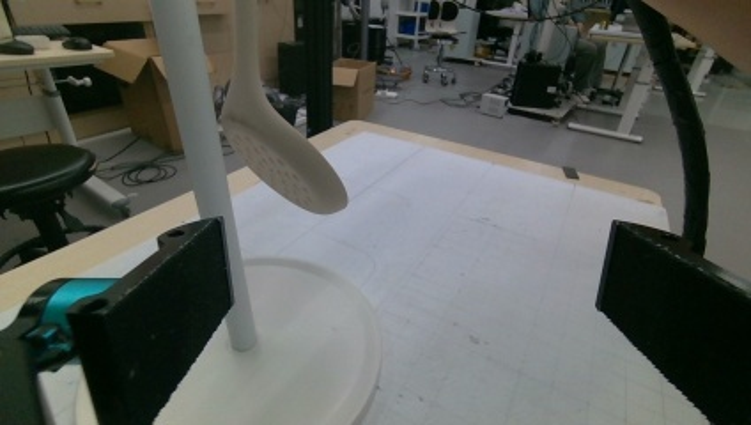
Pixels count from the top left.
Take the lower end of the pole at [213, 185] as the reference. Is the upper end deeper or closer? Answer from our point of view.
Closer.
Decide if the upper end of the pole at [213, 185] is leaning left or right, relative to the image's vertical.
Left.
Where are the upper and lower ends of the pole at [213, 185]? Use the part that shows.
[166, 0] and [256, 347]
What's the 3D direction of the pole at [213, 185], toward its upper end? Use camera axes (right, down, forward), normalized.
(0.00, -0.83, -0.55)
